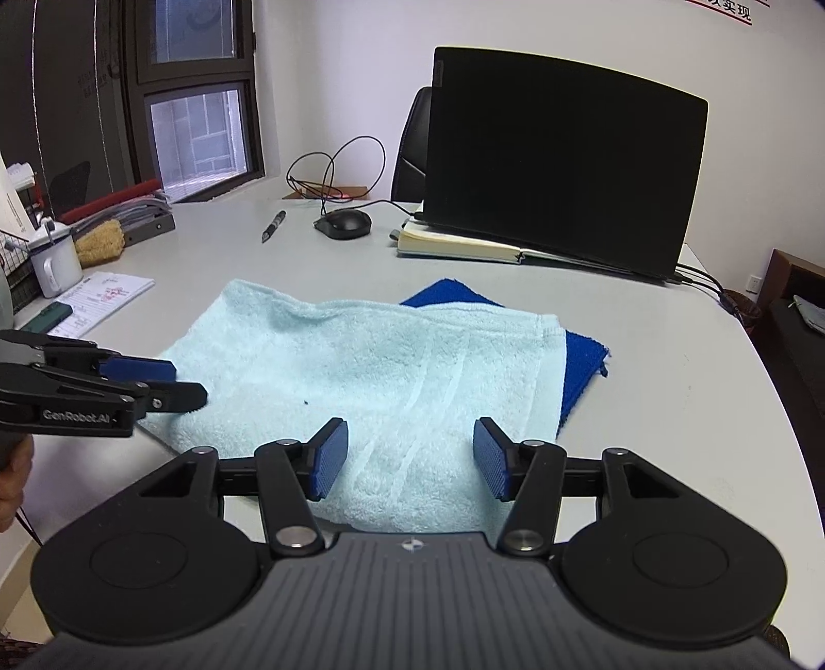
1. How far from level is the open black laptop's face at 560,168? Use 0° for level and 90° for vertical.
88°
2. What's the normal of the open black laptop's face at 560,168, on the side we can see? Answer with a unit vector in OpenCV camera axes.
x=-0.33, y=0.50, z=-0.80
